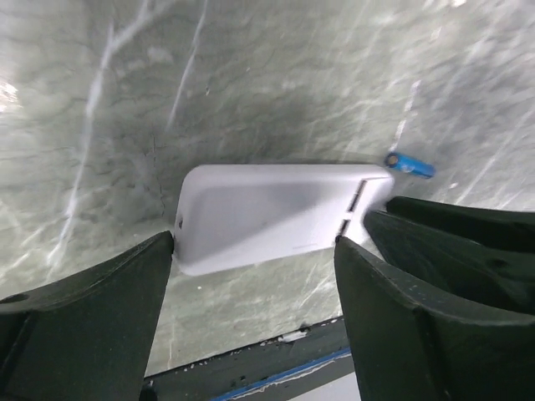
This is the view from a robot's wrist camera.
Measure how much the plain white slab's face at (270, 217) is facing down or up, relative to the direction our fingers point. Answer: 18° up
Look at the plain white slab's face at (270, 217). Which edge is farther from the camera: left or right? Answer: The right edge
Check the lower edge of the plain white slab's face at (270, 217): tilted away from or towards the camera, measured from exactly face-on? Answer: Away from the camera
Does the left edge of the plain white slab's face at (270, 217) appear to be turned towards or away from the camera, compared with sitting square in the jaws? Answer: Towards the camera
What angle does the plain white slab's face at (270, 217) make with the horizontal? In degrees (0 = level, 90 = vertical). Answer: 7°
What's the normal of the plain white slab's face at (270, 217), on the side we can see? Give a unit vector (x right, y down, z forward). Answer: [0.51, 0.46, -0.73]
